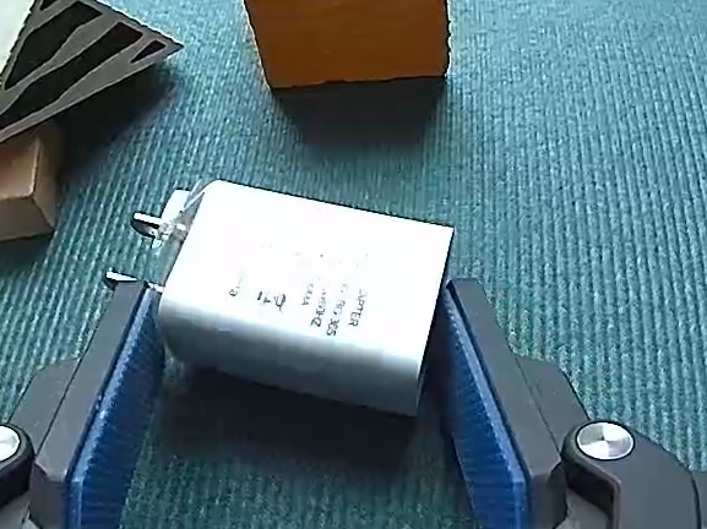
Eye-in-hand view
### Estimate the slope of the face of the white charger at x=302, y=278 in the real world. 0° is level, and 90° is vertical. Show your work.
Normal (right, down, forward): (-0.05, -0.44, -0.90)
Up: (-0.10, -0.49, -0.86)
Result: 5°.

